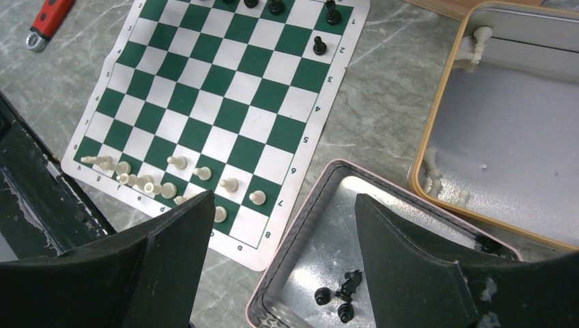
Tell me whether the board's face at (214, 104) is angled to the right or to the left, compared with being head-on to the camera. Left
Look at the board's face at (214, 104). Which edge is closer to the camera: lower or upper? Lower
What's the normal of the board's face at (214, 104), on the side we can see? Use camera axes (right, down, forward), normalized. (-0.26, -0.17, -0.95)
